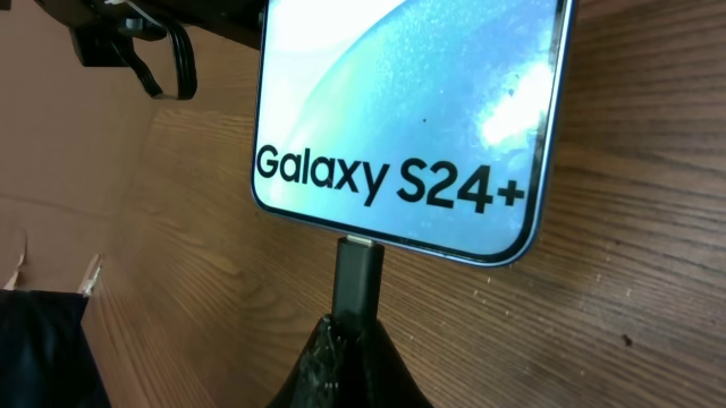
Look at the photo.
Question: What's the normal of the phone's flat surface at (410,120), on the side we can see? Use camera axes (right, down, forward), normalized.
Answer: x=-0.50, y=-0.02, z=-0.87

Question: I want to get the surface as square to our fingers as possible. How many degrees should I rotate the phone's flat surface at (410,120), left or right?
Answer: Turn it right by 33 degrees

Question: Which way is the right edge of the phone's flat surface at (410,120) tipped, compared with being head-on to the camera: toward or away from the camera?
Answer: Toward the camera

